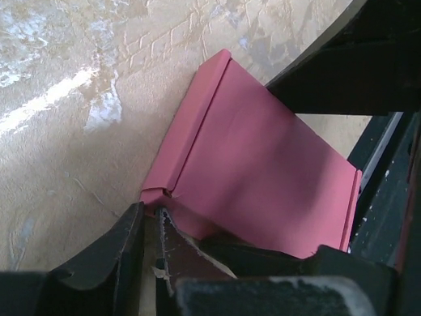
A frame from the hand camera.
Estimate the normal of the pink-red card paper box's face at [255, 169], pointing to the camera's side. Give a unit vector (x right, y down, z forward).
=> (0.57, -0.14, -0.81)
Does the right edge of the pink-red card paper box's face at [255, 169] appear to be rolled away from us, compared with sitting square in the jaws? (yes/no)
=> yes
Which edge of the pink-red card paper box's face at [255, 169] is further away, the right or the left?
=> the right edge
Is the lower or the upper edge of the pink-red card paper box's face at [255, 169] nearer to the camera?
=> the lower edge
